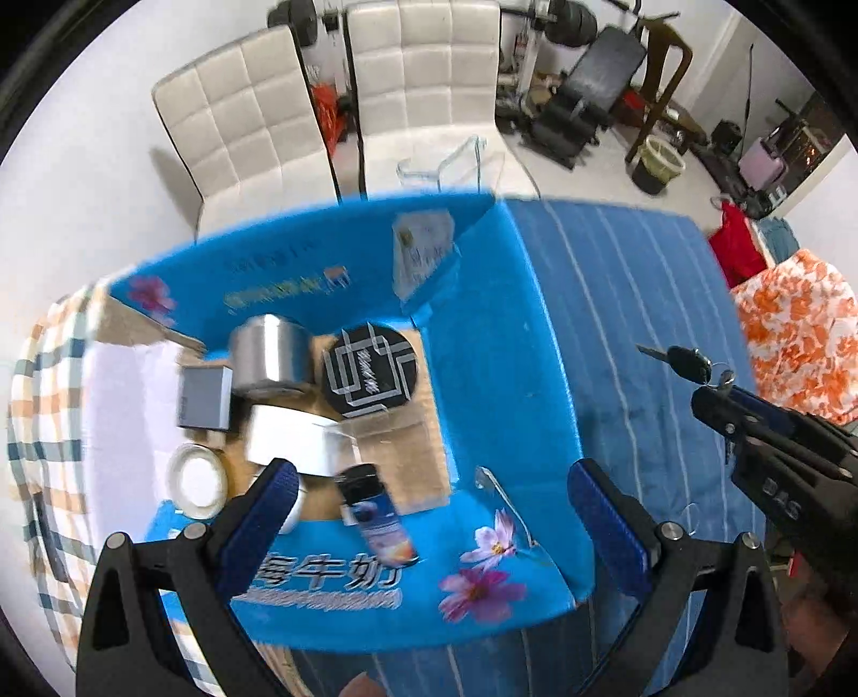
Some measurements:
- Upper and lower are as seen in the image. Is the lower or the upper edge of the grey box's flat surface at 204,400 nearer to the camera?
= lower
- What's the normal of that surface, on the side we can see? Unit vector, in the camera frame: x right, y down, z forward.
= x=0.05, y=-0.31, z=-0.95
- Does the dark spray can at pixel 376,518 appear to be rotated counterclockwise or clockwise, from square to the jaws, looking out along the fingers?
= CCW
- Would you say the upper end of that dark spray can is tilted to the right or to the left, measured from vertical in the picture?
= left
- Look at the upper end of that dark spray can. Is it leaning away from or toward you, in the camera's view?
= toward
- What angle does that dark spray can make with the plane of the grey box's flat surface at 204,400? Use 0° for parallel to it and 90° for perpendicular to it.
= 33 degrees
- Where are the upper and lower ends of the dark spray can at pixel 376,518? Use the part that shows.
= 352,466 and 402,569
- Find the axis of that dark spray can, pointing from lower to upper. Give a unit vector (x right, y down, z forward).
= x=-0.23, y=-0.93, z=-0.27
